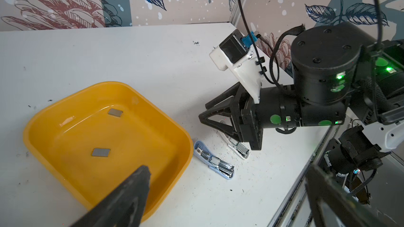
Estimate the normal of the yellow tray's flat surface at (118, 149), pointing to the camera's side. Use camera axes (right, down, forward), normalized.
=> [0.26, -0.59, -0.77]
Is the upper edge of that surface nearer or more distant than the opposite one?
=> More distant.
